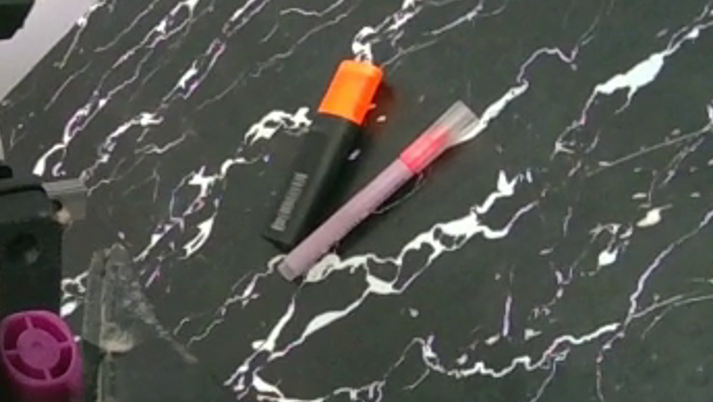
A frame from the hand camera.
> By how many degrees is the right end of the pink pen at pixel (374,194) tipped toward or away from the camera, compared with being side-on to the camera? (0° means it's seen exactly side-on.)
5° toward
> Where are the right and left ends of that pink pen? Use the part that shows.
(470,110) and (282,274)
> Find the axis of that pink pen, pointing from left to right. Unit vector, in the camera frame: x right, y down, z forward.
x=0.74, y=-0.67, z=-0.11
